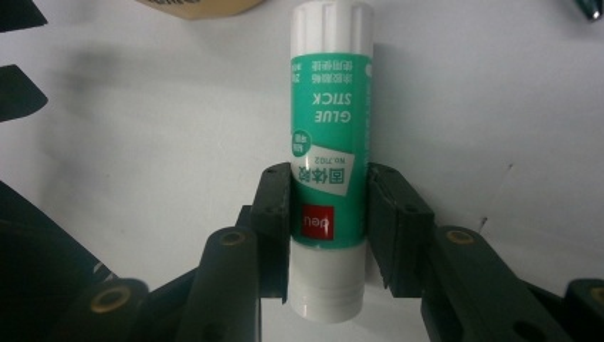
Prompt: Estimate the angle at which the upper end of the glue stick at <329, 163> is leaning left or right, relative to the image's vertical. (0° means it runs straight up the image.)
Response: right by 2°

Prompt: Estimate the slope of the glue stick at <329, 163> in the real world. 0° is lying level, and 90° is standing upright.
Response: 3°

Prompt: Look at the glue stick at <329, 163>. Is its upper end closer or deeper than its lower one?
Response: closer

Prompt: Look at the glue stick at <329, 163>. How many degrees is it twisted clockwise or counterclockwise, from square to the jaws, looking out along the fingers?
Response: clockwise by 1°

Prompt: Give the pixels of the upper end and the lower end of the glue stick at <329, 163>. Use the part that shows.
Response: <335, 0> and <322, 321>

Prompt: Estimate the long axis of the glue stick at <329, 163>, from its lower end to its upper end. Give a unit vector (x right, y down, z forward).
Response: x=0.02, y=-0.98, z=-0.20

